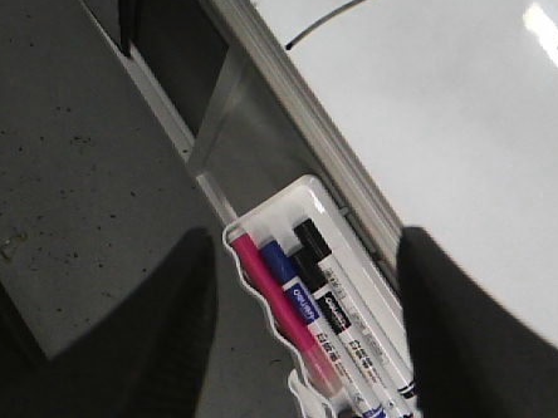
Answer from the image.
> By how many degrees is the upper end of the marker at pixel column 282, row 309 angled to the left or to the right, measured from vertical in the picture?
33° to the left
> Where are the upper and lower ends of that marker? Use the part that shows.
column 231, row 230 and column 337, row 394
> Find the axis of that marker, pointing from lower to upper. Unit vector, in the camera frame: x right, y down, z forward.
(-0.56, -0.83, 0.03)
